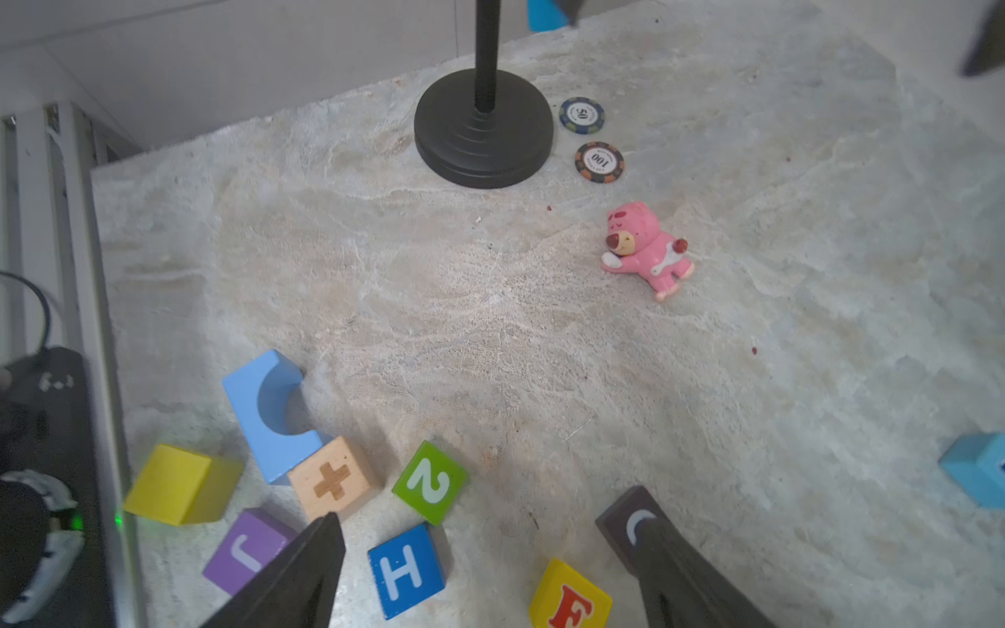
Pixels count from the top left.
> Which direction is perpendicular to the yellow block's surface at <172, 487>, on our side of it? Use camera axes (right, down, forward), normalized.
x=0.04, y=-0.38, z=-0.92
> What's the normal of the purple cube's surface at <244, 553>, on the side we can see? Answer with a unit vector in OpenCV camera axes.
x=0.06, y=-0.41, z=-0.91
